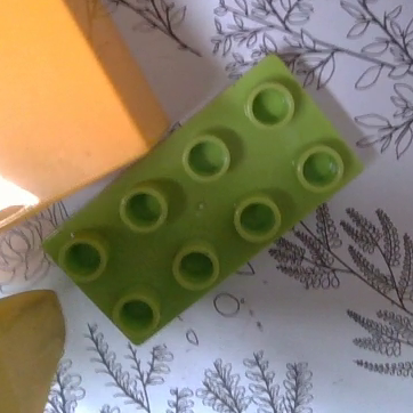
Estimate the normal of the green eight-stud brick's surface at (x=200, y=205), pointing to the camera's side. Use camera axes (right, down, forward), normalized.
x=-0.03, y=0.26, z=-0.97
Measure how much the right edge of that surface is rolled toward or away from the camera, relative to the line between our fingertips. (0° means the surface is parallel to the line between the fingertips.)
3 deg away
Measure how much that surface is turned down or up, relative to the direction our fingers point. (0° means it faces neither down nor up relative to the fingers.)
19 deg up
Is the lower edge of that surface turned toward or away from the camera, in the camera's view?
away
